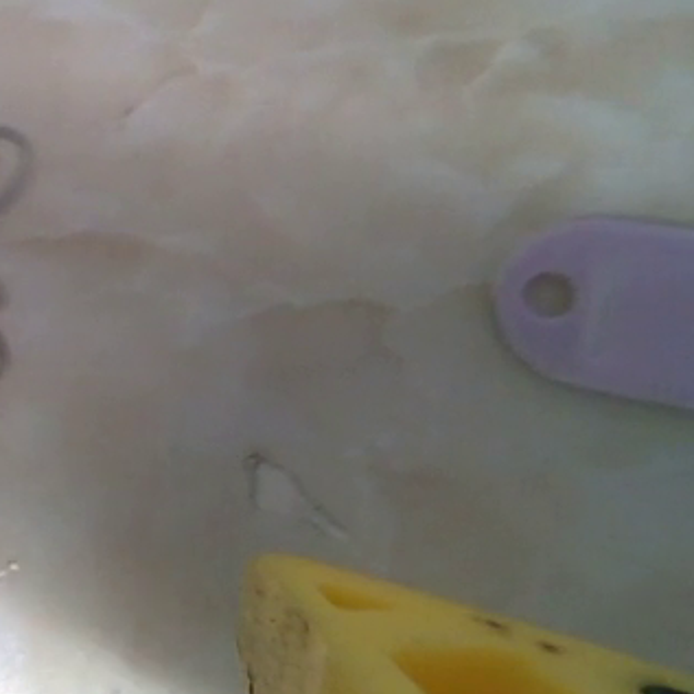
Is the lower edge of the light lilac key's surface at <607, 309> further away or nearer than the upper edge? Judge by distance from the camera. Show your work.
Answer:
Normal (right, down, forward): [-0.06, -0.10, -0.99]
Result: Nearer.
